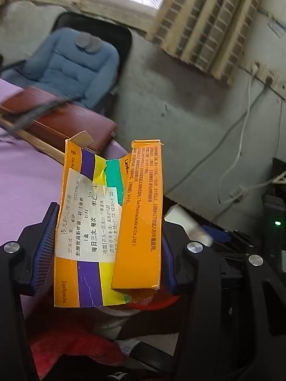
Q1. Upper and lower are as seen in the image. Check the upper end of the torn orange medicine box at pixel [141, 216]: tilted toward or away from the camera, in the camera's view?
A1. Away

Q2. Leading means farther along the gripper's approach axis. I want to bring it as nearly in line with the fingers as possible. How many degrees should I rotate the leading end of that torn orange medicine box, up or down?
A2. Turn it 27 degrees down

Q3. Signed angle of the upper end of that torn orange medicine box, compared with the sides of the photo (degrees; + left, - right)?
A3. -5

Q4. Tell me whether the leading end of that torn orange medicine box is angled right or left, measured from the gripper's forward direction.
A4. Right

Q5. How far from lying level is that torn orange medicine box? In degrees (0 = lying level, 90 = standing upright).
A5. 6 degrees

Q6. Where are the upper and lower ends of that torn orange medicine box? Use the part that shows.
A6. [146, 139] and [132, 291]

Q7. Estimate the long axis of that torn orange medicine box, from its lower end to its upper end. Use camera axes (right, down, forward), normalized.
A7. x=0.05, y=-0.78, z=0.62

